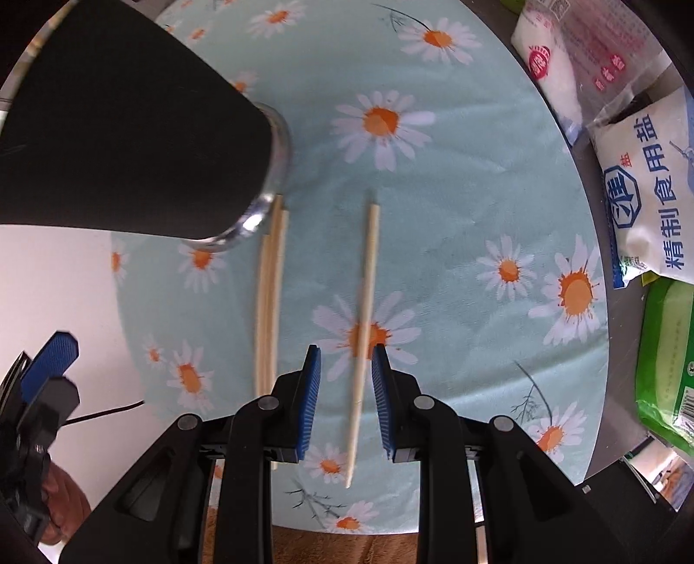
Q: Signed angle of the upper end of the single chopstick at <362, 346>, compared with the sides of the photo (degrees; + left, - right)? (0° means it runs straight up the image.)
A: -6
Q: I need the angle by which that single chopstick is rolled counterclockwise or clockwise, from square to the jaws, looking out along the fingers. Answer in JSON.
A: {"direction": "clockwise", "degrees": 4}
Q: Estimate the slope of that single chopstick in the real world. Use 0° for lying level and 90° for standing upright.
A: 1 degree
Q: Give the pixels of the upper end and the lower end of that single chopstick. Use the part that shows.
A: <374, 202> and <345, 488>
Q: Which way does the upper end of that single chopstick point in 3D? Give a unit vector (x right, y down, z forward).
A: (0.08, -1.00, -0.05)
